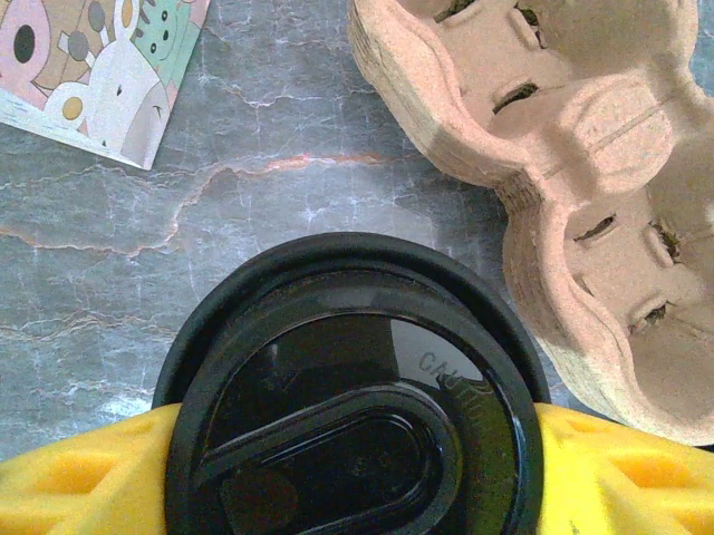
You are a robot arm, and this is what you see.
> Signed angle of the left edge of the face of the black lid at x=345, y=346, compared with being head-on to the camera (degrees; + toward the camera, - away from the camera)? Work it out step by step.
Normal (right, down, forward): x=0.04, y=0.09, z=-1.00
Result: 1
